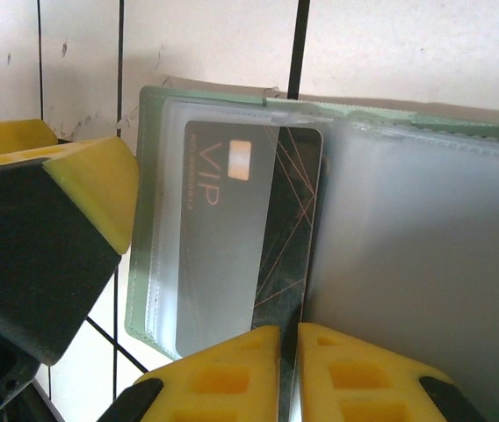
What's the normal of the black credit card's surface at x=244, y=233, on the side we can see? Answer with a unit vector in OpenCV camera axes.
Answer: [-0.69, 0.07, -0.72]
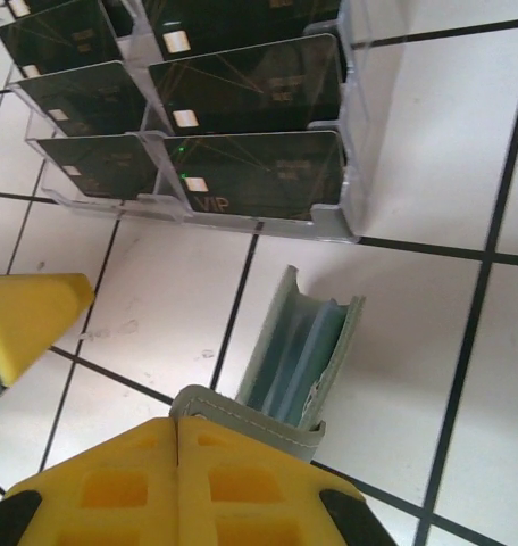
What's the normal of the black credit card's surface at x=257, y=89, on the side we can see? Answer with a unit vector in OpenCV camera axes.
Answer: [-0.41, 0.71, -0.57]
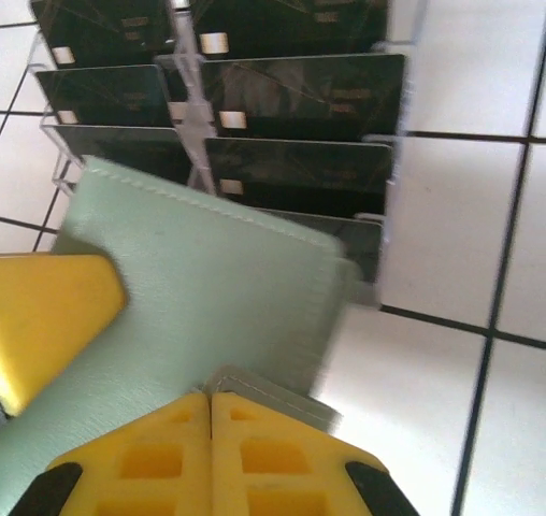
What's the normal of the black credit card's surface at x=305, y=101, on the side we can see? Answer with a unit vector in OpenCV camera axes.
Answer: [-0.34, 0.67, -0.66]
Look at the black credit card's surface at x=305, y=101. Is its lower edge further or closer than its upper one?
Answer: further
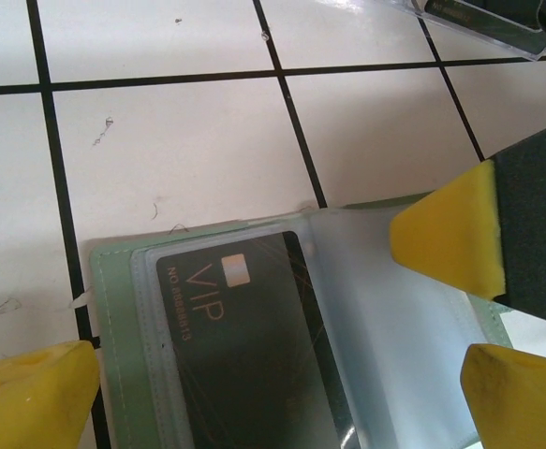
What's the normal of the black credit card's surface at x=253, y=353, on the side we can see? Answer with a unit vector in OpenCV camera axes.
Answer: [0.26, -0.31, -0.91]
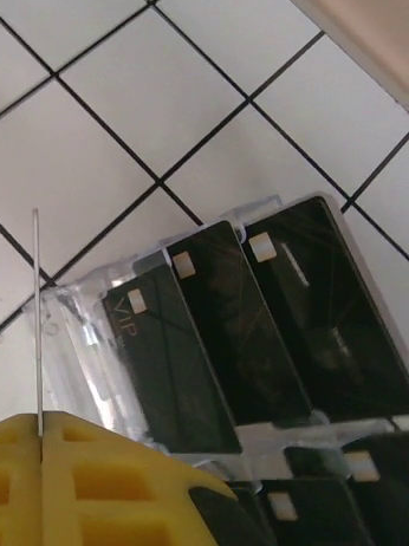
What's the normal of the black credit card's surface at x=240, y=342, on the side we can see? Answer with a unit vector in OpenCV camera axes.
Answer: [-0.55, 0.10, -0.83]
